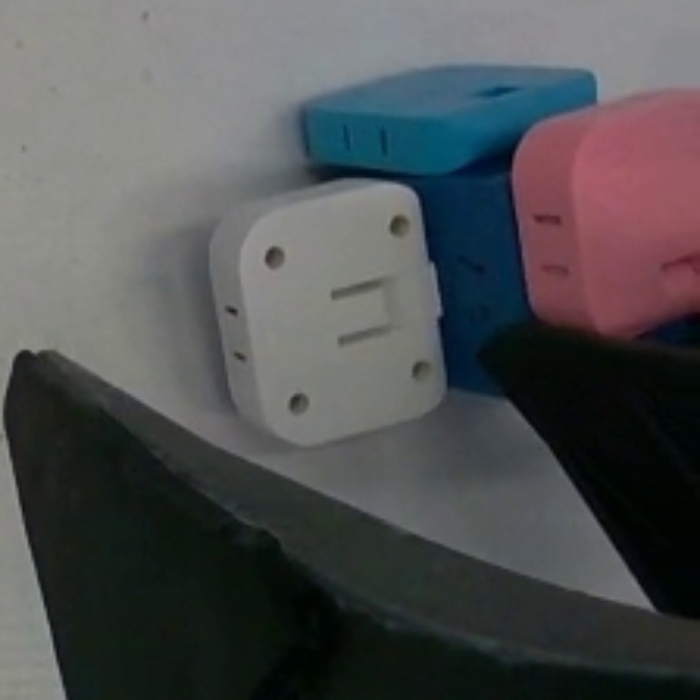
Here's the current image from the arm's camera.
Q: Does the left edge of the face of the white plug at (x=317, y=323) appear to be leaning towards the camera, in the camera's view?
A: Yes.
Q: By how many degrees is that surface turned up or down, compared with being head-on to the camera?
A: Down by 16°.
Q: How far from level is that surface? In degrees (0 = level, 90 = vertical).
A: 22°.
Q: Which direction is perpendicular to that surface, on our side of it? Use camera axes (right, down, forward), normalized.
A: [0.50, 0.26, -0.83]
